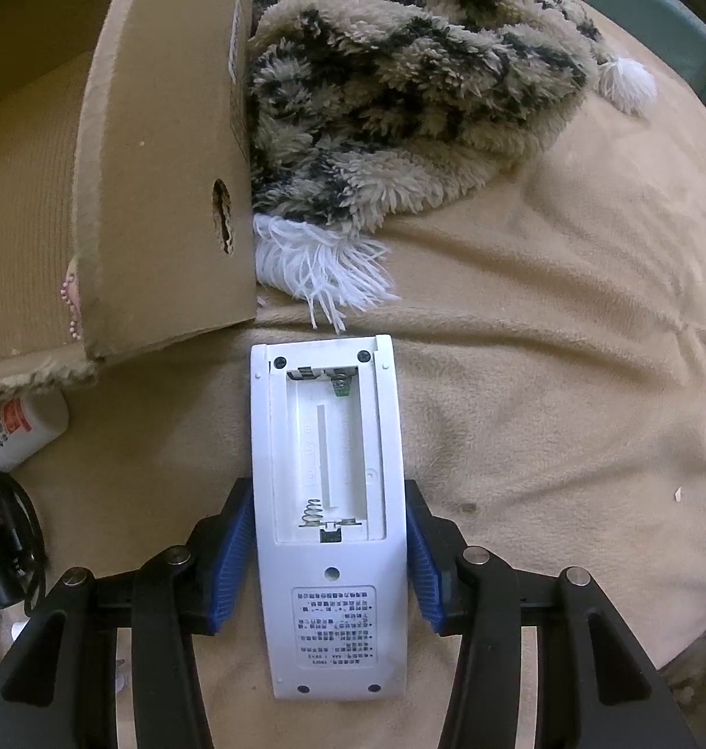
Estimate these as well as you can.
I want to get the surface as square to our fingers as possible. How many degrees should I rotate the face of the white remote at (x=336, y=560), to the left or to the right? turn it right by 6°
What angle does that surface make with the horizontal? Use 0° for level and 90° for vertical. 7°
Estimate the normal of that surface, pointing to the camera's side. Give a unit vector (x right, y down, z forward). (-0.01, -0.27, -0.96)
